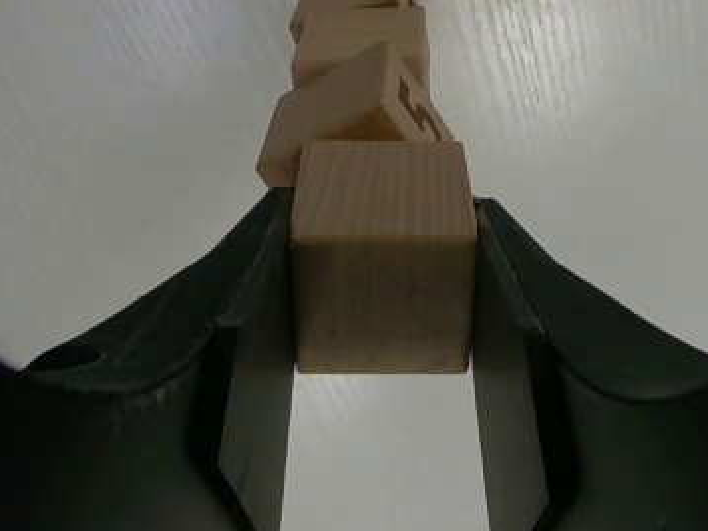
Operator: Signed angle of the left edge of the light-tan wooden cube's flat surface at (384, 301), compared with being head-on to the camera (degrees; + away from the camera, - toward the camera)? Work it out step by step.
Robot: Normal (right, down, forward): (-0.05, 0.60, -0.80)
Result: 1
